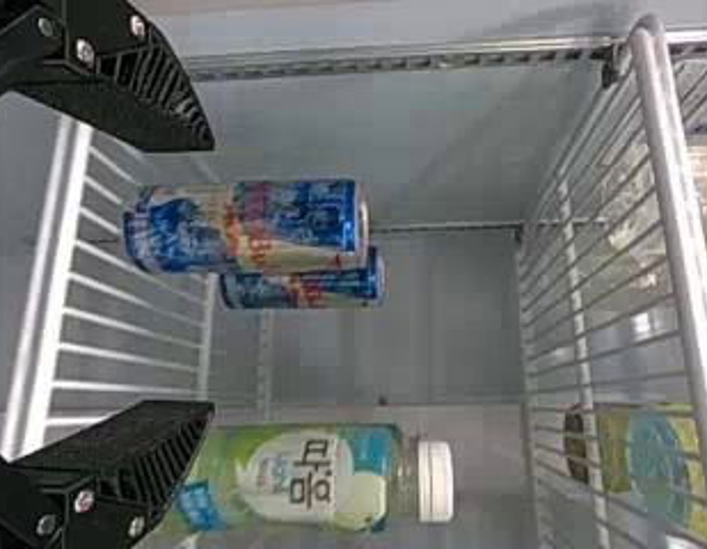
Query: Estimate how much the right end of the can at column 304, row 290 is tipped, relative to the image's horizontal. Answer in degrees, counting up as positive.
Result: 1
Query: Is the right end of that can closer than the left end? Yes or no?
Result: yes
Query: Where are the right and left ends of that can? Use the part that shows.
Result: column 384, row 288 and column 220, row 292
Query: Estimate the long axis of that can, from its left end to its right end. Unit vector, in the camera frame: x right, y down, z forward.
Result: x=0.99, y=-0.03, z=-0.12
